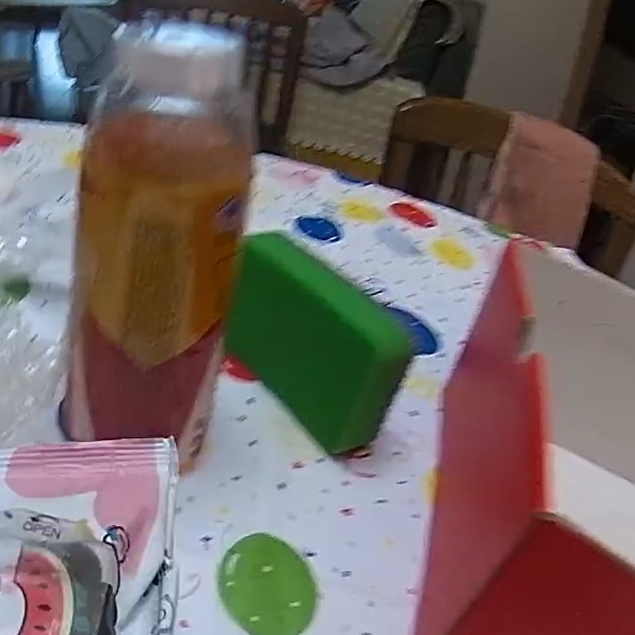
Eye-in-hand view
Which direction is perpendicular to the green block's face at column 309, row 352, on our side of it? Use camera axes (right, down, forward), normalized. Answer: [-0.69, 0.09, -0.72]
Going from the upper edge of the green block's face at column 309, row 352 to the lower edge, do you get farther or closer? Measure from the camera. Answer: farther
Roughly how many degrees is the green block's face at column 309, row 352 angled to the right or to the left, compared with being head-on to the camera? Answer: left by 45°
